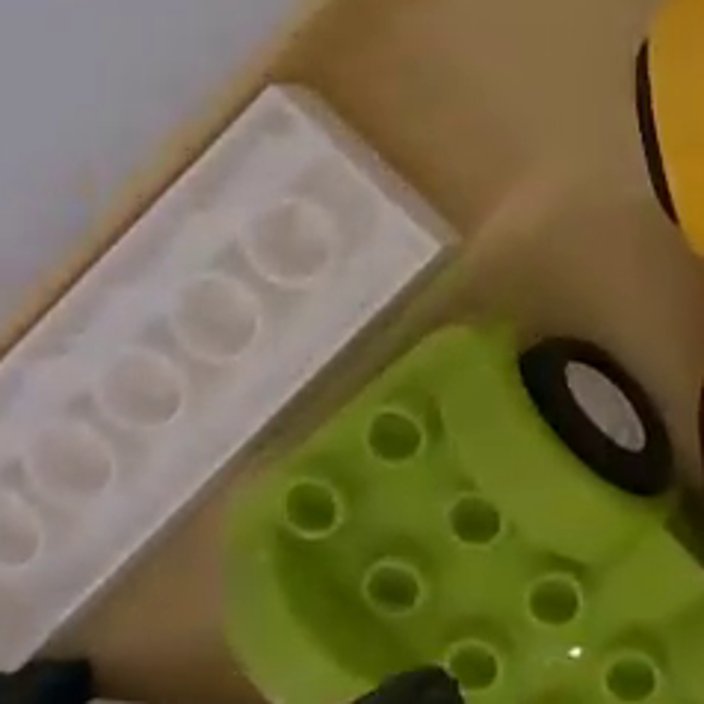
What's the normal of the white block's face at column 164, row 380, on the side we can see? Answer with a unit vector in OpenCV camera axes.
[-0.48, 0.20, -0.85]
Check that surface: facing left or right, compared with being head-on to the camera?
left
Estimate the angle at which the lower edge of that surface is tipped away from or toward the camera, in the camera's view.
away by 15°
